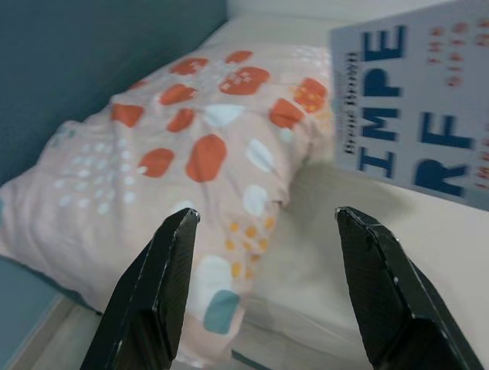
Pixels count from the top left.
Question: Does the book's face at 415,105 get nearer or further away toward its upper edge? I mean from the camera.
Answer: Nearer.

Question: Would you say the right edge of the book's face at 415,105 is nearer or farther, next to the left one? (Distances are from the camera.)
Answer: Nearer.

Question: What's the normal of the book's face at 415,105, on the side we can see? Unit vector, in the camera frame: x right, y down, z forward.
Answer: (-0.83, 0.28, -0.48)

